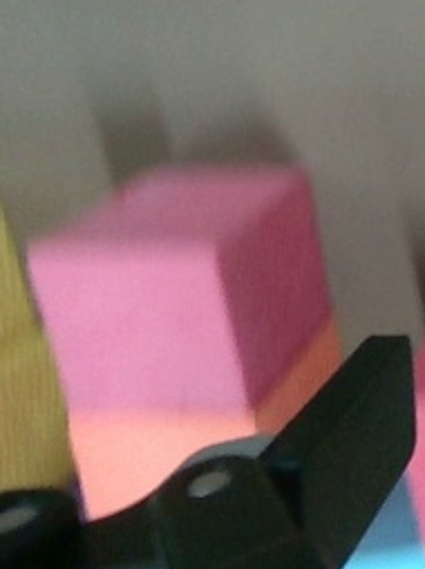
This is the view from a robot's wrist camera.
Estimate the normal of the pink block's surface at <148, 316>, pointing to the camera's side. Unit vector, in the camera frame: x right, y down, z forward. [-0.47, 0.44, -0.76]
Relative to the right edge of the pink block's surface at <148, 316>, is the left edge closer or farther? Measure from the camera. farther
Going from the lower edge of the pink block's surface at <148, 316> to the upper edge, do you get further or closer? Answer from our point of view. closer
